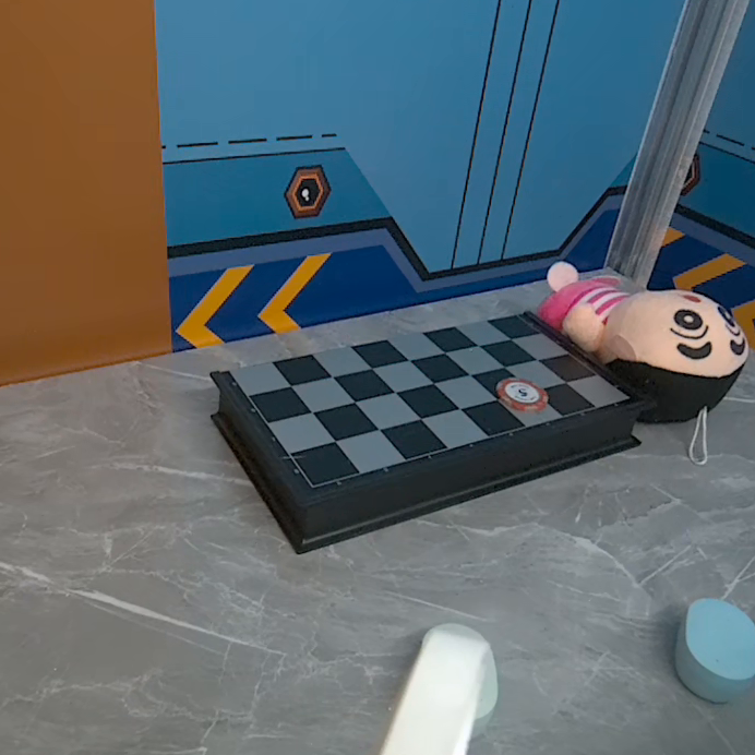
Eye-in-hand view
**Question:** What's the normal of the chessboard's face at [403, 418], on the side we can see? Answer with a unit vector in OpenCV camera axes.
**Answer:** x=0.13, y=-0.85, z=-0.51

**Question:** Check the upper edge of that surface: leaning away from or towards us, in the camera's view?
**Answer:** away

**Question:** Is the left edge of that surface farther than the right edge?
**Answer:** no

